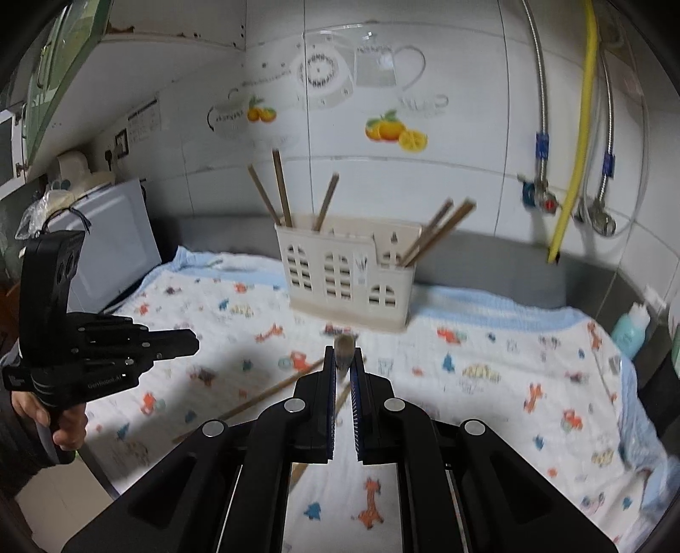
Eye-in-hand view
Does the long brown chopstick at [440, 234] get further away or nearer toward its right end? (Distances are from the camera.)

Nearer.

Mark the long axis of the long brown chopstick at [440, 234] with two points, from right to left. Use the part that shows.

[473, 200] and [405, 267]

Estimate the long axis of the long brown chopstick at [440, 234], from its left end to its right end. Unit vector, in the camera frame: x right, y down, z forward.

[0.28, -0.43, -0.86]

